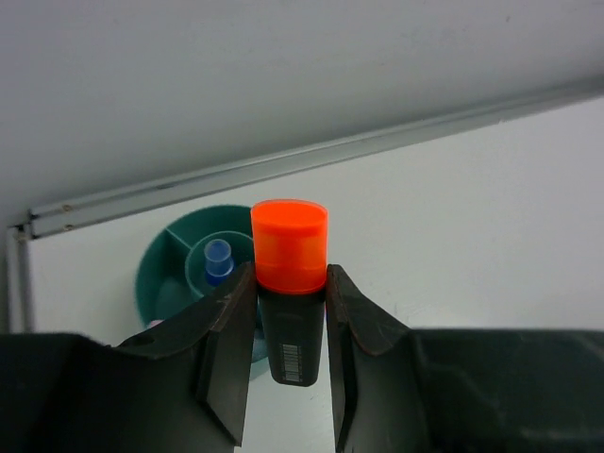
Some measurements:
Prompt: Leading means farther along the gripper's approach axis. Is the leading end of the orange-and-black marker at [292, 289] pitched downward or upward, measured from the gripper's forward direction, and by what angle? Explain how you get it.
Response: Ends: upper [288, 199]; lower [296, 386]
Axis, lower to upper (right, down, forward): x=-0.02, y=-0.88, z=-0.47
Fingers: x=0.00, y=-0.77, z=0.64
Result: Up by 68 deg.

